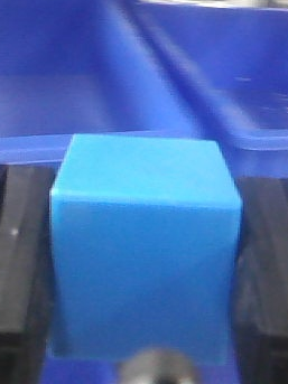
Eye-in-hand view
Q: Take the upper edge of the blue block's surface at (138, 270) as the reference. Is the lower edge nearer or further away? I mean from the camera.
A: further away
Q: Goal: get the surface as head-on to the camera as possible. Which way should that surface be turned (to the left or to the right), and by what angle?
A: turn it left by 1°
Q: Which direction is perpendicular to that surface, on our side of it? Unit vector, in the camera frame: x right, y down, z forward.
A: [0.02, 0.52, -0.86]
